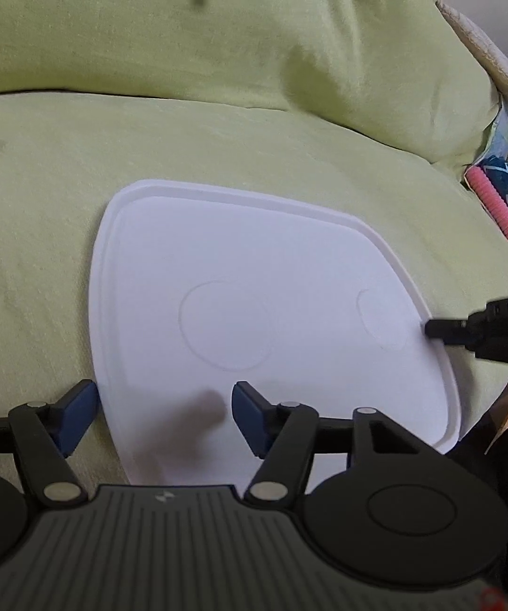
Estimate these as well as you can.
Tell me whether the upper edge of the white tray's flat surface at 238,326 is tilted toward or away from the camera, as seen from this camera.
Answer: away
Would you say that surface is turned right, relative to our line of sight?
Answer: yes
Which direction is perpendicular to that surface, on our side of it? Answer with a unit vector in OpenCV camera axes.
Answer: (0.40, -0.57, -0.72)
